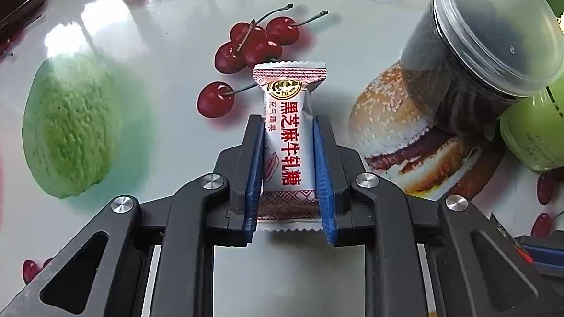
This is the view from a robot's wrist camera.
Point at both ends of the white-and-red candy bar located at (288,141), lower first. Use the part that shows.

(291,220) and (286,61)

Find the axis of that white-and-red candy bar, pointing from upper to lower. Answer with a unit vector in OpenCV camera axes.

(0.02, 0.98, -0.21)

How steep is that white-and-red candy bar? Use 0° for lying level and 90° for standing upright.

1 degree

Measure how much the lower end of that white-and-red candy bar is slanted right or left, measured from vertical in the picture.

right by 2 degrees

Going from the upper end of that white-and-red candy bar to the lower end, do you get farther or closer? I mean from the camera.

closer

